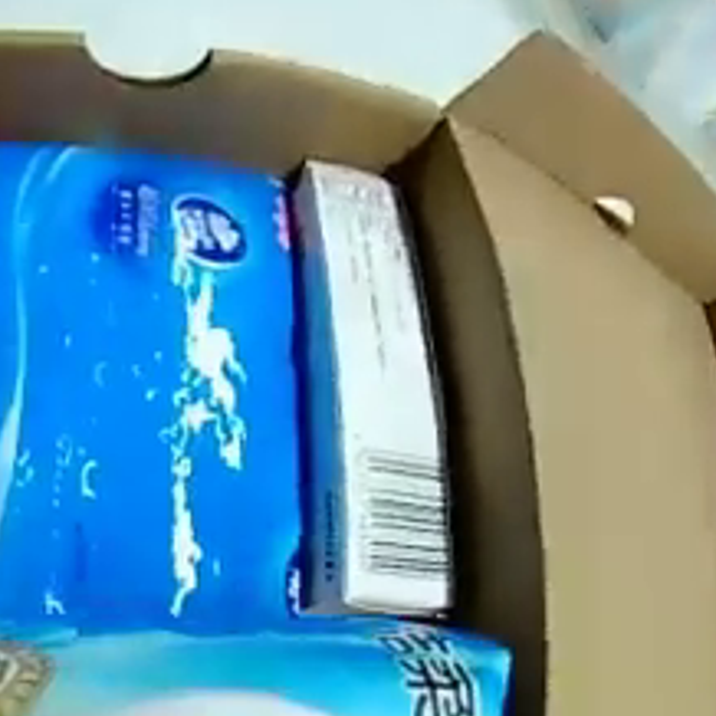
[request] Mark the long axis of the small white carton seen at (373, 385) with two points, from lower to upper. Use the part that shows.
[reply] (383, 615) and (338, 159)
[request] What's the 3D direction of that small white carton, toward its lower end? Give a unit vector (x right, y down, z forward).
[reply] x=0.06, y=0.88, z=-0.46
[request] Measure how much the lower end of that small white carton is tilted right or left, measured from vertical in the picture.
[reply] right by 6 deg
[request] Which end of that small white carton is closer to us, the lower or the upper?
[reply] the lower end
